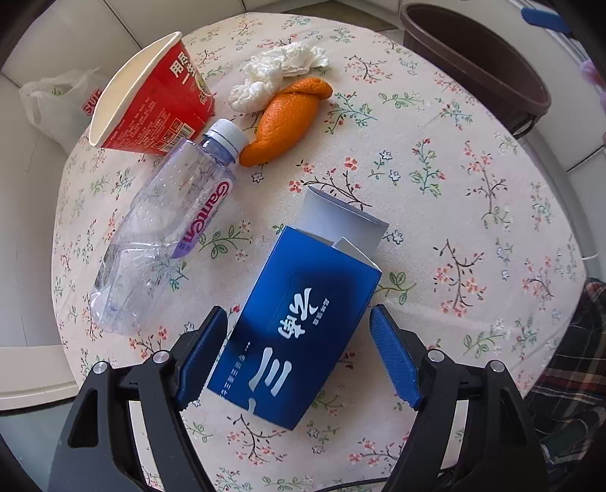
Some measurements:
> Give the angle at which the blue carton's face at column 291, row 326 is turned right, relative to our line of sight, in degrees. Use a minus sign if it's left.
-8
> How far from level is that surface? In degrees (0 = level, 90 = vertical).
2 deg
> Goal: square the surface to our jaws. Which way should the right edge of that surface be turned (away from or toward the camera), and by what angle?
Turn it away from the camera by 7 deg
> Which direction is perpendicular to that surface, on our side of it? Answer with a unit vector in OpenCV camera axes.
[-0.08, -0.16, -0.98]
